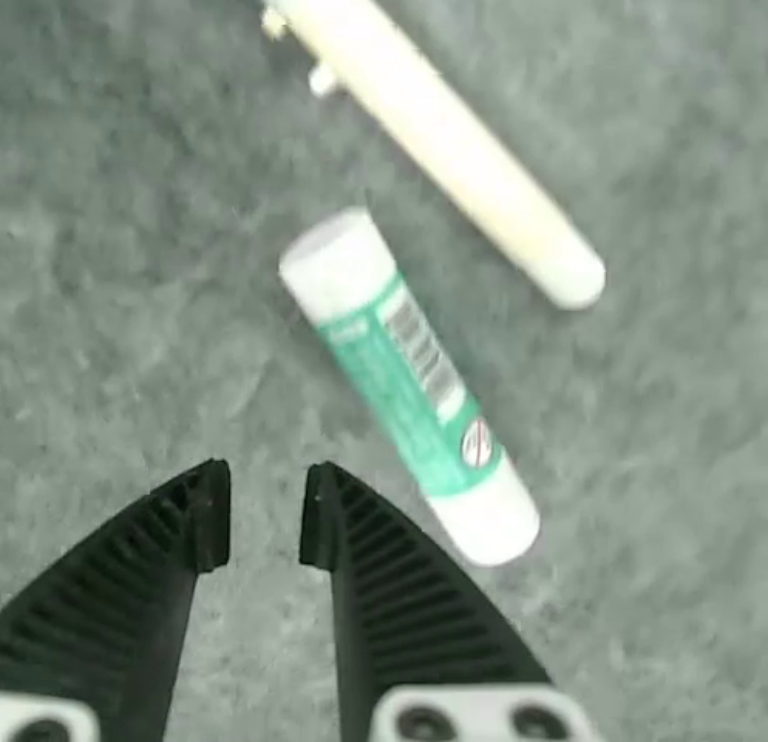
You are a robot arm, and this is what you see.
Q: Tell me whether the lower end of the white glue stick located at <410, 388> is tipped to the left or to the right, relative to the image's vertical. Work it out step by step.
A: Ends: lower <510, 560>; upper <317, 226>
Result: Right
